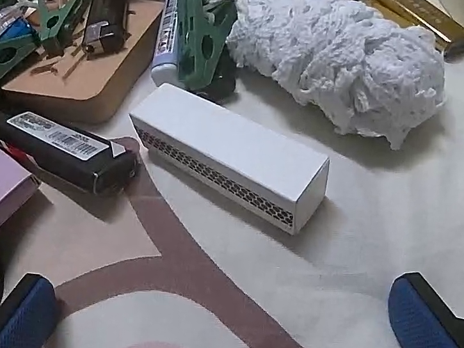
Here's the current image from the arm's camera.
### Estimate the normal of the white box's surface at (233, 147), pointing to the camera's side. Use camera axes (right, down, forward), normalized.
[-0.15, -0.54, -0.83]

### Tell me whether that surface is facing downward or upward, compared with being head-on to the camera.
Upward

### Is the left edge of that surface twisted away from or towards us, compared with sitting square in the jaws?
Away from us

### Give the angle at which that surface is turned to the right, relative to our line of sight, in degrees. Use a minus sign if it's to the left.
-11

